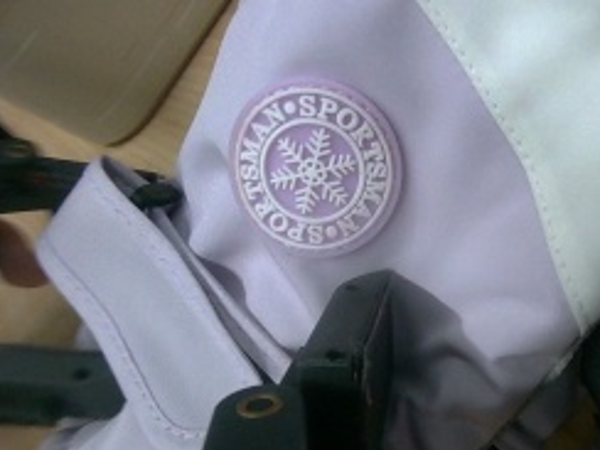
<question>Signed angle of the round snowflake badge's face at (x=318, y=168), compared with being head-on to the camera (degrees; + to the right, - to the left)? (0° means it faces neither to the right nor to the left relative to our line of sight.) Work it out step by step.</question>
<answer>Normal (right, down, forward): [-0.41, 0.07, -0.91]
Result: -22</answer>
